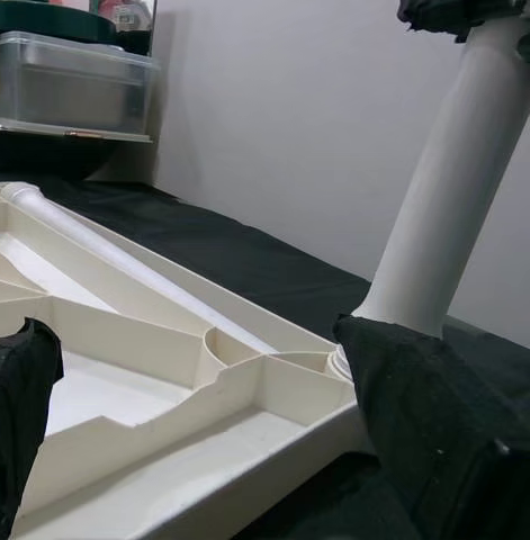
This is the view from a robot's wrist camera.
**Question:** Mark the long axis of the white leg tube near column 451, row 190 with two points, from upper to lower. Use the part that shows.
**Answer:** column 515, row 18 and column 401, row 330

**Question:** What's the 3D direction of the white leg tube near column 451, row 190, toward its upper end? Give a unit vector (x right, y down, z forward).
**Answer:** [0.24, -0.94, -0.24]

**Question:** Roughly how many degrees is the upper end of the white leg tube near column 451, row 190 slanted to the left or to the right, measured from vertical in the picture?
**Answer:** to the right by 20°

